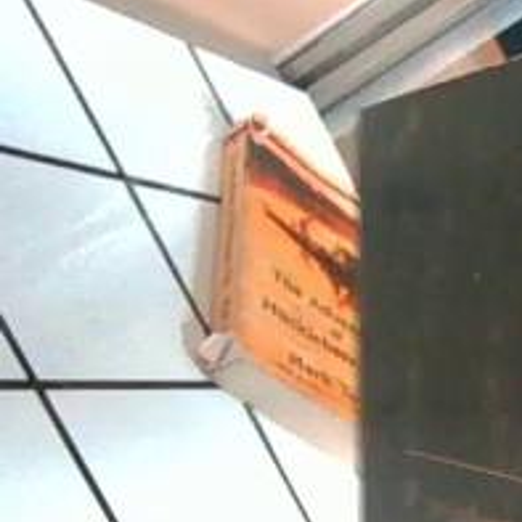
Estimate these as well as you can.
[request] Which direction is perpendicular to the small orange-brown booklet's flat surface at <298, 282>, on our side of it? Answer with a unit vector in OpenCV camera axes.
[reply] [0.65, -0.55, -0.53]
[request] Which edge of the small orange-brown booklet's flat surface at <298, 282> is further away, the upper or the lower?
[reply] upper
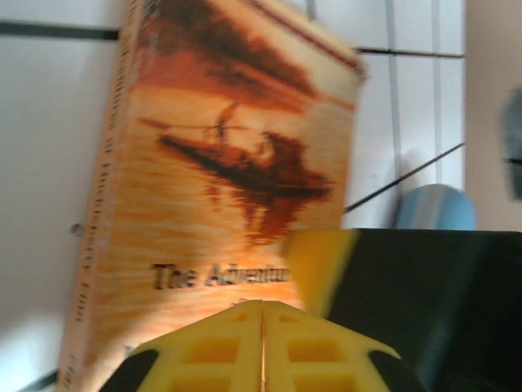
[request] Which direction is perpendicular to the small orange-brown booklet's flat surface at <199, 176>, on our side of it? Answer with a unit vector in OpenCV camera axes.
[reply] [0.64, 0.07, -0.77]
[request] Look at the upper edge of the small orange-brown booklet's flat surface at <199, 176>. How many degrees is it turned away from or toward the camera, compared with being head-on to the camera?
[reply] 2° toward
